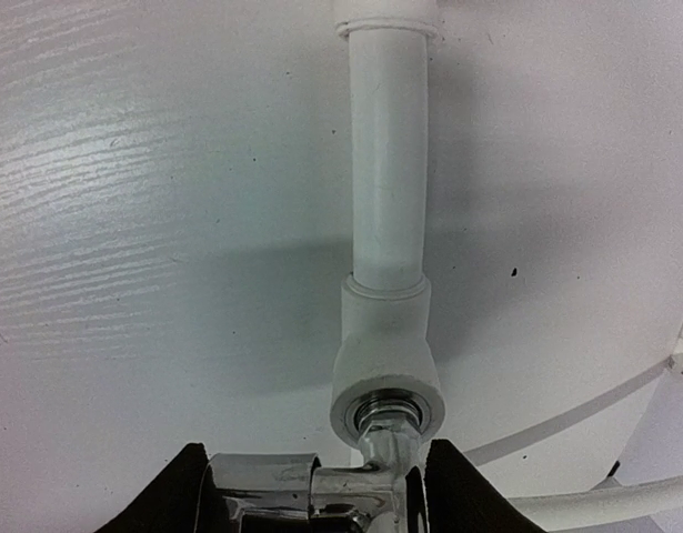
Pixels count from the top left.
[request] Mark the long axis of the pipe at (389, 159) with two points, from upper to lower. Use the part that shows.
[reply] (387, 28) and (385, 290)
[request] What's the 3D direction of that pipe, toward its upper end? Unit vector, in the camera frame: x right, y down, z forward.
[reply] (-0.01, -0.92, -0.39)
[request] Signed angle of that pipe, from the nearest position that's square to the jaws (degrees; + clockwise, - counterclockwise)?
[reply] -2
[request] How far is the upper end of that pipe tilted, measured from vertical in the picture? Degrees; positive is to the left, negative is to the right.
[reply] 0
